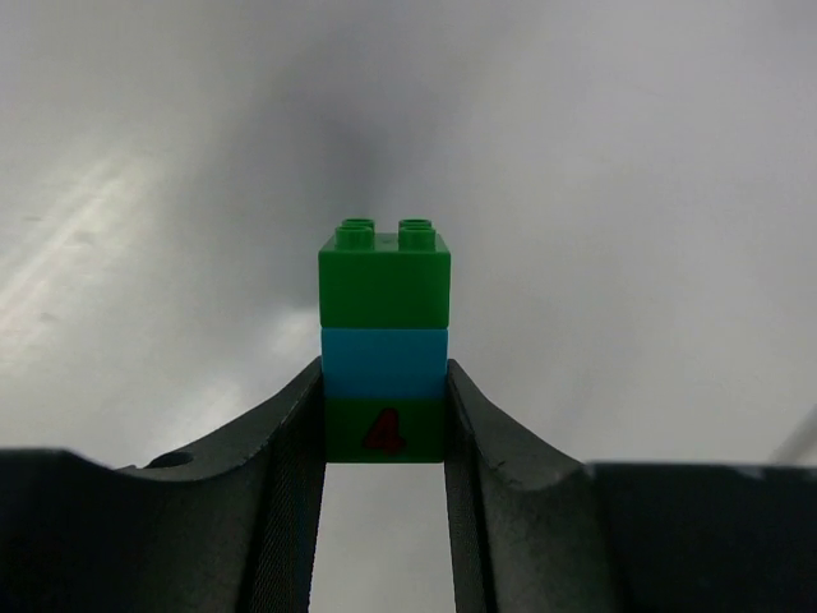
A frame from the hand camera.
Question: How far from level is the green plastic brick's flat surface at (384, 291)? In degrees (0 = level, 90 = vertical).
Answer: 18°

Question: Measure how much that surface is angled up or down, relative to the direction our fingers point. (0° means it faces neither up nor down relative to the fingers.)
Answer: 32° up

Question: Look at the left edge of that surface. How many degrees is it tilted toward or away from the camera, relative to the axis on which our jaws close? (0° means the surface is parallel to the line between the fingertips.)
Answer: 2° toward the camera

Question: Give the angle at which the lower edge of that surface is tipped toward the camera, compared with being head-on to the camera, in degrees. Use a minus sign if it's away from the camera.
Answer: -16

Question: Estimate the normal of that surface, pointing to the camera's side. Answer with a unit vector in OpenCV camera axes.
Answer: (0.03, 0.31, -0.95)

